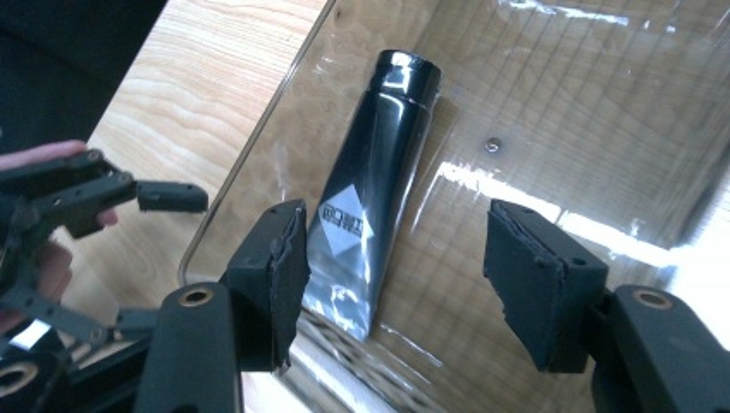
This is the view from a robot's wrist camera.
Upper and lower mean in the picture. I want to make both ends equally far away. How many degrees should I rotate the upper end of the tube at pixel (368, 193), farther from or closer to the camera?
turn it 5° farther from the camera
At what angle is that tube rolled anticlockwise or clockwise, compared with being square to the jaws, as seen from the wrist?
17° clockwise
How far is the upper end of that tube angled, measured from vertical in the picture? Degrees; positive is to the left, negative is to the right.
-17
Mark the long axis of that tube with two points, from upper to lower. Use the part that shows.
(411, 54) and (326, 329)
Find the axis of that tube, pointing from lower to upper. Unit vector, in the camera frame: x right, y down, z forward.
x=0.29, y=-0.95, z=-0.11
